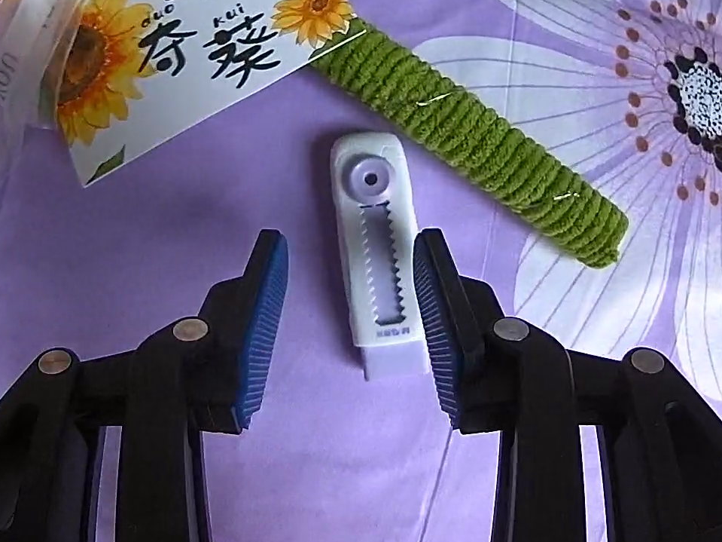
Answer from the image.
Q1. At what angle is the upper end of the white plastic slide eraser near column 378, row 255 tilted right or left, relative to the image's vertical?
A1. 7° left

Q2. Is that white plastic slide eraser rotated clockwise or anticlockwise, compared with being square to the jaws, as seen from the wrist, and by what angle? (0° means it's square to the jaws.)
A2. 8° anticlockwise

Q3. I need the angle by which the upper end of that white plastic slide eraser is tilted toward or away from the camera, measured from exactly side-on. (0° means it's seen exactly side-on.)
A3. 1° toward

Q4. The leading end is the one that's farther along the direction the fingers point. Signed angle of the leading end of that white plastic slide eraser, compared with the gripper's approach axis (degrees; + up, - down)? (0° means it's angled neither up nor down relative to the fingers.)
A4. 59

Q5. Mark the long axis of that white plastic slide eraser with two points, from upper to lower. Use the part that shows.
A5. column 363, row 132 and column 392, row 377

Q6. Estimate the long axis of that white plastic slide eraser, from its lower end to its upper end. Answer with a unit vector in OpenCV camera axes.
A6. x=-0.11, y=-0.99, z=-0.05

